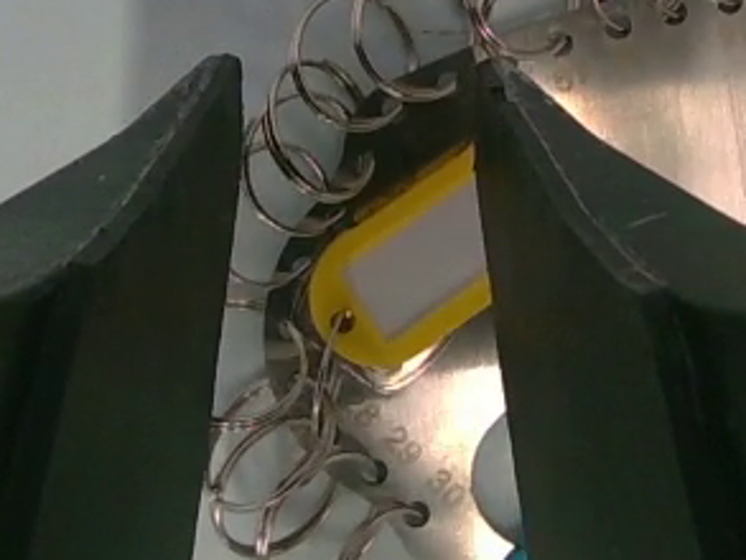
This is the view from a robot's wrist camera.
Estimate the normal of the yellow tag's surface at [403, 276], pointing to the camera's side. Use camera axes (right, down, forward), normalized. x=0.19, y=0.15, z=-0.97
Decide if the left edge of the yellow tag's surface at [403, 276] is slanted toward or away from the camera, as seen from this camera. Toward the camera
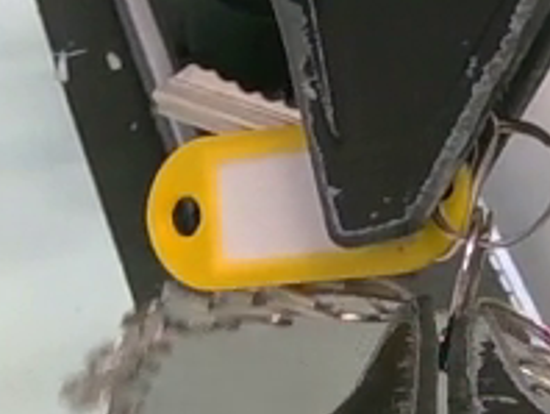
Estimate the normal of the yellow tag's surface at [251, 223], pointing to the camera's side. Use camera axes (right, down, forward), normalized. x=-0.49, y=0.06, z=-0.87
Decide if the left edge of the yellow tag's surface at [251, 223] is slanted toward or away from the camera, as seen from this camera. Away from the camera
